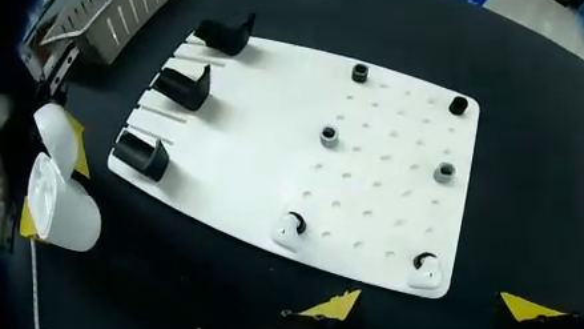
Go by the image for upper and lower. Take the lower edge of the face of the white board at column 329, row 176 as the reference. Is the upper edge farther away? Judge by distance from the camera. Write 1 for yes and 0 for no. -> 1
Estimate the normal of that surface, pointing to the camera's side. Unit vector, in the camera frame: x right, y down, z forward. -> [-0.17, -0.41, -0.89]
